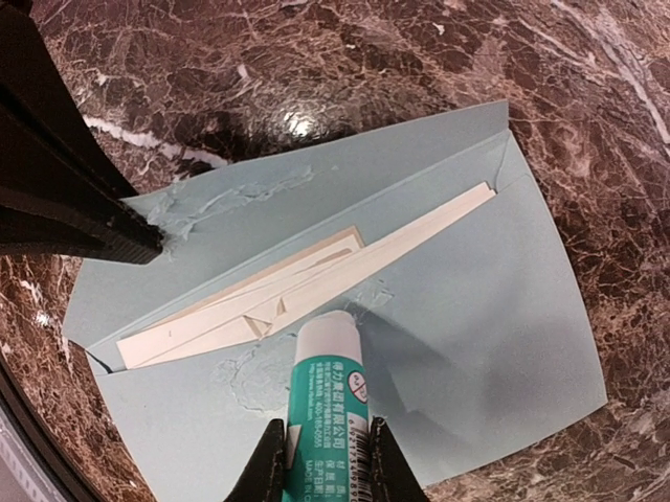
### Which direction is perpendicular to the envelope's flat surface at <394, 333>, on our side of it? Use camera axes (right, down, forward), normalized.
x=-0.21, y=0.04, z=-0.98

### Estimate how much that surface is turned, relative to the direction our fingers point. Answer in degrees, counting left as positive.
14

